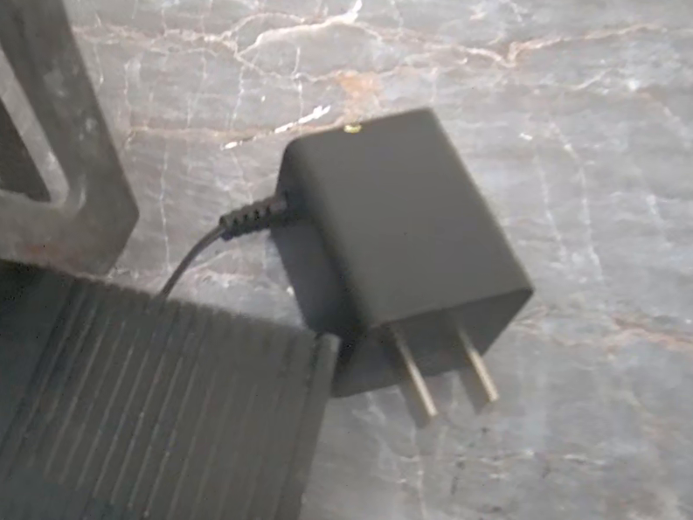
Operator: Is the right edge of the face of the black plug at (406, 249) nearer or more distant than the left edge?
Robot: more distant
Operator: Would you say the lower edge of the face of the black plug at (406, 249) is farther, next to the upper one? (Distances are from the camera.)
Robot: nope
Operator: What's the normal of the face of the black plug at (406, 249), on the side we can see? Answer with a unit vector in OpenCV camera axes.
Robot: (0.26, -0.62, -0.74)
